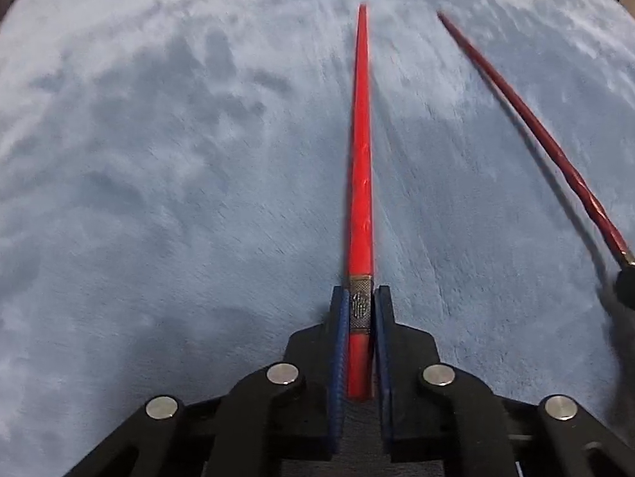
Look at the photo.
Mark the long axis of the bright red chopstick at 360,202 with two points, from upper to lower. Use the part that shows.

361,4 and 360,400

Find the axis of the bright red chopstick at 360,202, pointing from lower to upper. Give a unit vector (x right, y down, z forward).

[0.06, -0.86, 0.51]

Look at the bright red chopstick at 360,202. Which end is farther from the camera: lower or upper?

upper

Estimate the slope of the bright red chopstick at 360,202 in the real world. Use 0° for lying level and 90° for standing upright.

4 degrees

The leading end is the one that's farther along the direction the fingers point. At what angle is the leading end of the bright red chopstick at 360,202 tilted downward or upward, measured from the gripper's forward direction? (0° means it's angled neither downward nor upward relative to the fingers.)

up by 37 degrees

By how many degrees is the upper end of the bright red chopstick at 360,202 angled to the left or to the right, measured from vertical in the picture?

0 degrees

